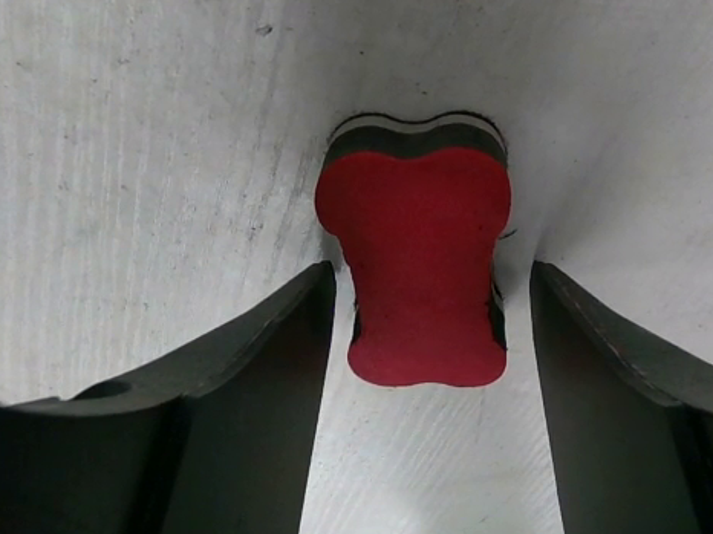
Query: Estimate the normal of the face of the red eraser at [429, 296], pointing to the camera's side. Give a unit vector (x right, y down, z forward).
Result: [-0.16, 0.66, -0.73]
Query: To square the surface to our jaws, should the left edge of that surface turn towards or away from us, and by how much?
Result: turn it towards us by 3°
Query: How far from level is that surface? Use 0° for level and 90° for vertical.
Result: 3°
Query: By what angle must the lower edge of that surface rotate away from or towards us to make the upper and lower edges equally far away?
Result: turn it towards us by 44°
